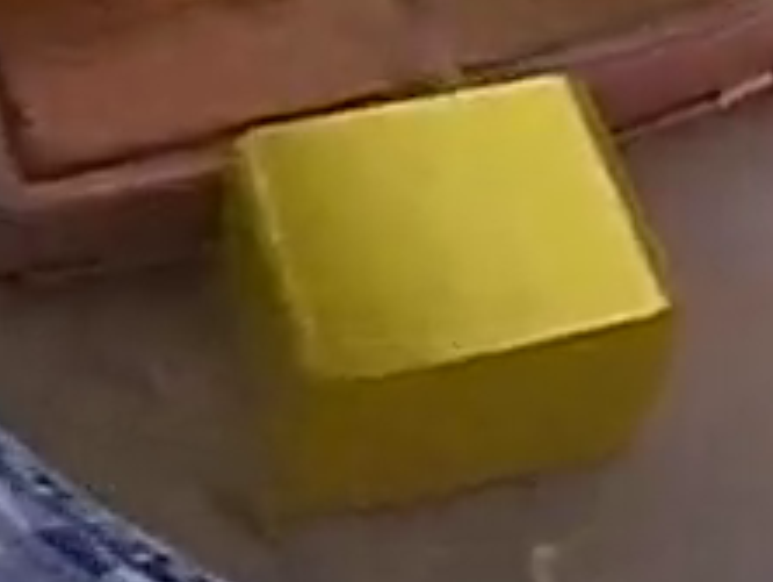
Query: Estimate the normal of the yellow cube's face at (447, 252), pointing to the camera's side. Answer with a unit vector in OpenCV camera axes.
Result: [0.07, -0.44, -0.89]
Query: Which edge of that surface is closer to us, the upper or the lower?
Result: Lower.
